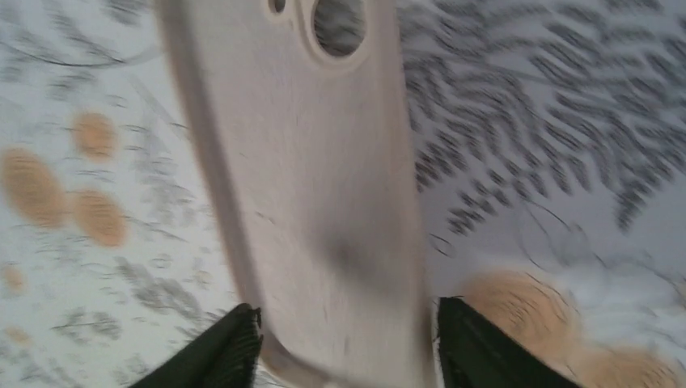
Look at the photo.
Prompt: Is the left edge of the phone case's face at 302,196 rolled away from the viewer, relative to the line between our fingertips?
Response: Yes.

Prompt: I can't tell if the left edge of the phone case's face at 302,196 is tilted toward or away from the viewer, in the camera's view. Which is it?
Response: Away.

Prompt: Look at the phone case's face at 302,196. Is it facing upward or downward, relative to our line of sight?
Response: Down.

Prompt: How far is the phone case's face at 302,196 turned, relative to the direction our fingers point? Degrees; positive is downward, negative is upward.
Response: -6

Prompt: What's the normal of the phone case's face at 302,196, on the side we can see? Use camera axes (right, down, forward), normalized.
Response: (-0.31, 0.32, -0.90)

